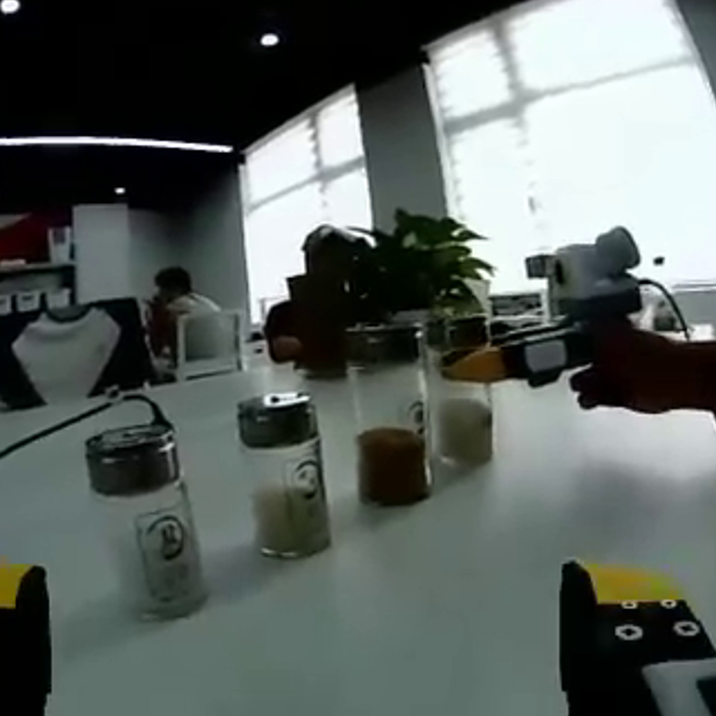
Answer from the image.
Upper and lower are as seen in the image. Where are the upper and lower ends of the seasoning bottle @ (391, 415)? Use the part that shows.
(386, 326) and (394, 503)

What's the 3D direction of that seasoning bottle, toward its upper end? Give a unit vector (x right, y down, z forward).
[-0.07, -1.00, -0.06]

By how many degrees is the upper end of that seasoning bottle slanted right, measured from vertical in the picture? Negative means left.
-3

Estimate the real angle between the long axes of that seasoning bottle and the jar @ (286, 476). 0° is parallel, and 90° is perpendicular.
4 degrees

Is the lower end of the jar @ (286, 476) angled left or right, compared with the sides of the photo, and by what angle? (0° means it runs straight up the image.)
8 degrees right

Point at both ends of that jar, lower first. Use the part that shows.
(298, 557) and (275, 394)

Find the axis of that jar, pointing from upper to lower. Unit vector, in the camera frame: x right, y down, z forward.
[0.12, 0.99, 0.04]

